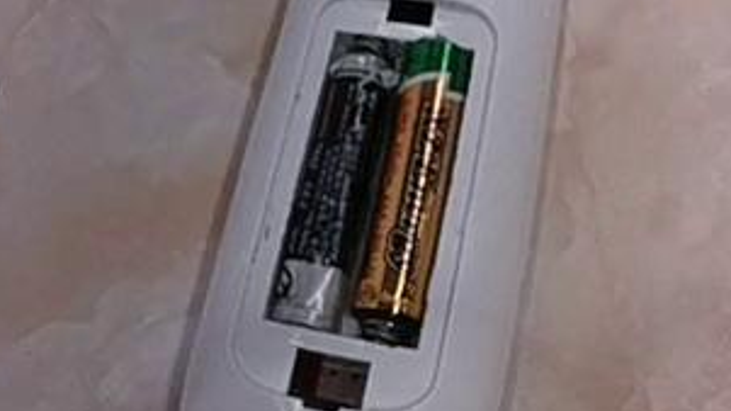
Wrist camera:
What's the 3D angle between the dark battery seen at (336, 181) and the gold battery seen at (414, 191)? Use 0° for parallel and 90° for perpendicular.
1 degree
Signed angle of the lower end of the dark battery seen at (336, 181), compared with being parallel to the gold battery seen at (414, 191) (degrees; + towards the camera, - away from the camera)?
-1
